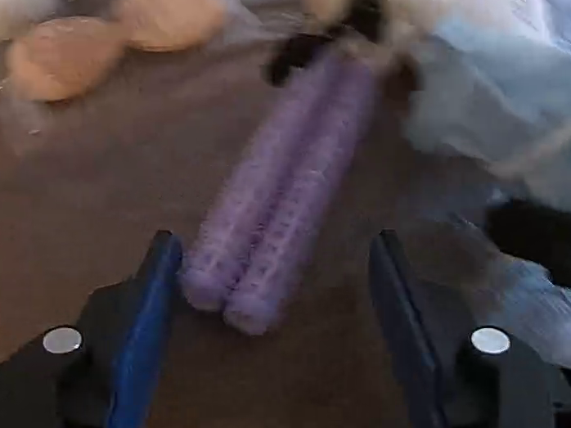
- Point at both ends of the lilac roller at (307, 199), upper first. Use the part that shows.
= (370, 66) and (241, 330)
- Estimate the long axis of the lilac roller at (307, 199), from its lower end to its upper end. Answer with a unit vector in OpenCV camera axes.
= [0.41, -0.80, 0.44]
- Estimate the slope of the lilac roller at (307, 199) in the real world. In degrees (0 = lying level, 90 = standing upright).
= 0°.
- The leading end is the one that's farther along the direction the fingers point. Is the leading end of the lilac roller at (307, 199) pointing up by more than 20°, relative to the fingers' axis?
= Yep.
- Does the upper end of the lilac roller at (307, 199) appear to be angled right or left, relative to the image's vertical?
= Right.
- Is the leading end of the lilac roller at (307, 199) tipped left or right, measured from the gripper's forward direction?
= Right.
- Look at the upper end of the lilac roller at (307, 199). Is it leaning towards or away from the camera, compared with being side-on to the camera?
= Away.
